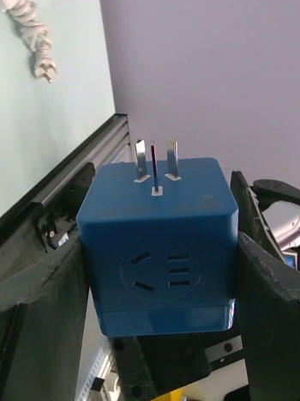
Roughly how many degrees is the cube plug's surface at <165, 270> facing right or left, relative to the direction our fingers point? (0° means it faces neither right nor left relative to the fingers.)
1° right.

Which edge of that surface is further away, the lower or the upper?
Lower.

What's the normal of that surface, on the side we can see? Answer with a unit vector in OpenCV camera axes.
x=-0.03, y=0.45, z=-0.89

